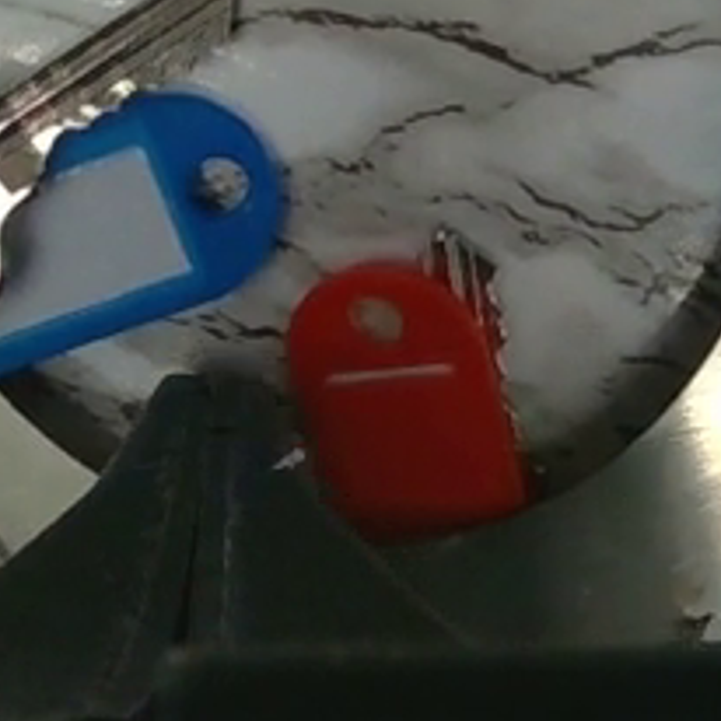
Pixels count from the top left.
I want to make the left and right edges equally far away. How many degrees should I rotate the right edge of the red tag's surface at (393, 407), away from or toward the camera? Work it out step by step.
Normal (right, down, forward): (-0.18, 0.36, -0.91)
Result: turn it away from the camera by 10 deg

